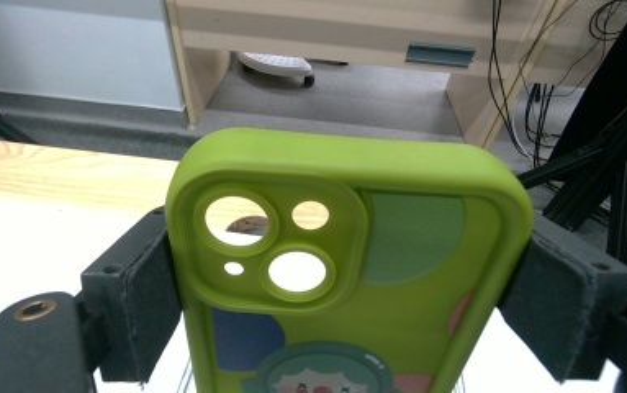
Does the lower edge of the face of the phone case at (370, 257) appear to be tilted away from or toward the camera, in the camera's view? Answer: Away from the camera
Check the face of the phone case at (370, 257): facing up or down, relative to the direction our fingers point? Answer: Down
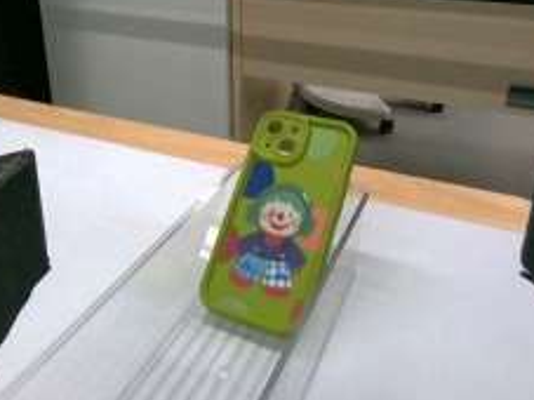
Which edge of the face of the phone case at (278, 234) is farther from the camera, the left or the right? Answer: The left edge
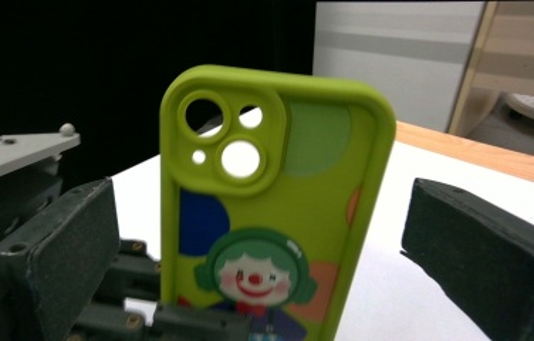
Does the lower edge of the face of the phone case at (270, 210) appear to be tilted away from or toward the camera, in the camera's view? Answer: Away from the camera
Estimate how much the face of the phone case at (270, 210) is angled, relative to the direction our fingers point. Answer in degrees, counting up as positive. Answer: -4
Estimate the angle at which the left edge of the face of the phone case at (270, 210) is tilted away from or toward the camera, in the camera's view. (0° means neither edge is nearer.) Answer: 2 degrees toward the camera
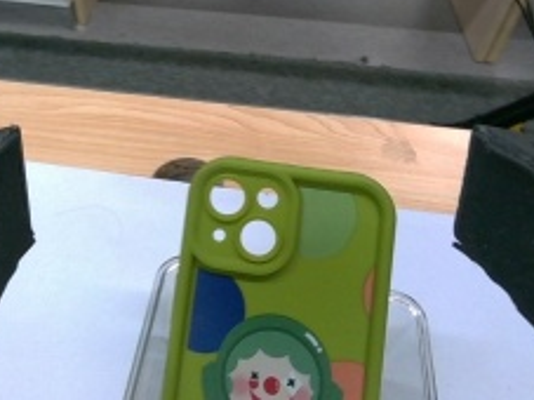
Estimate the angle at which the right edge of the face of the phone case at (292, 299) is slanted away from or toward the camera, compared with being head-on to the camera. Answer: 4 degrees away from the camera
